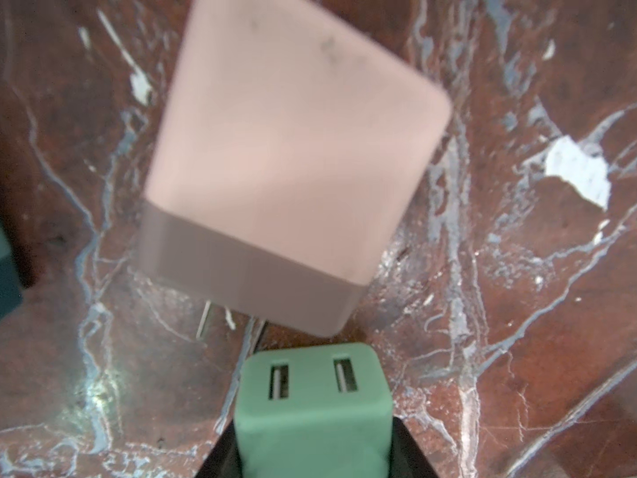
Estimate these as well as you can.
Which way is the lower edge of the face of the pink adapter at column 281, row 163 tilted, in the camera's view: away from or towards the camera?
away
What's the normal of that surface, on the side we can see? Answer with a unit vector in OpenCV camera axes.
(0.12, 0.36, -0.93)
